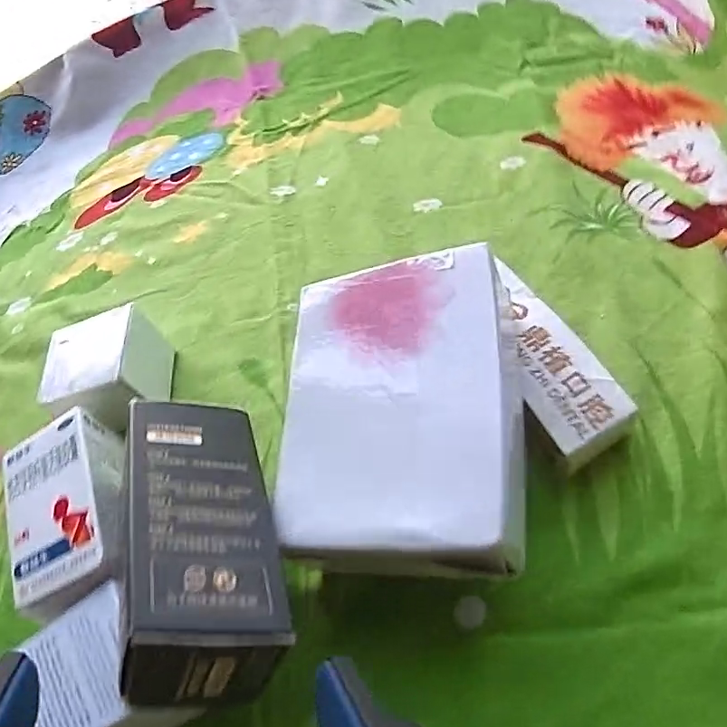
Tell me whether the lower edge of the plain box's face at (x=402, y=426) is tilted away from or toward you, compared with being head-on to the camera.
Toward.
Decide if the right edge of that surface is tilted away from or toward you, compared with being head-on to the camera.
Toward.
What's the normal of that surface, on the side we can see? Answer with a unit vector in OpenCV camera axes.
x=-0.43, y=-0.47, z=-0.77
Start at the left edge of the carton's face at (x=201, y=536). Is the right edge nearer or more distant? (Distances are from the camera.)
More distant.
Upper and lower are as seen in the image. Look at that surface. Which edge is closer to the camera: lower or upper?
Lower.
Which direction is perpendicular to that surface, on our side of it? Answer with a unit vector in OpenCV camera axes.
x=0.36, y=-0.82, z=-0.44
